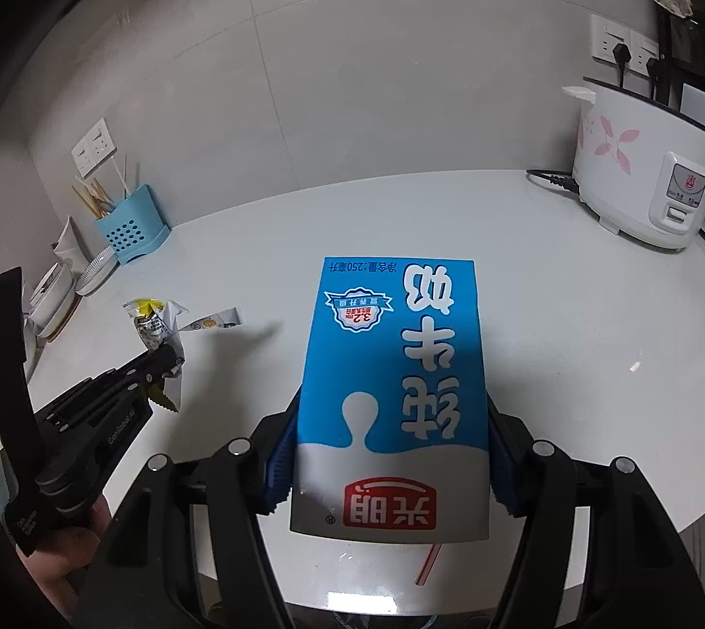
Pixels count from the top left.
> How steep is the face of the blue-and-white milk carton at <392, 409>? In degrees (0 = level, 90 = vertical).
11 degrees
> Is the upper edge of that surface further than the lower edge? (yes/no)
yes
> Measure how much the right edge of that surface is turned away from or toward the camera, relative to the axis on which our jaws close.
2 degrees toward
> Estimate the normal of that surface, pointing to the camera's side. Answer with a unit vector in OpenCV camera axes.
(-0.16, -0.50, -0.85)
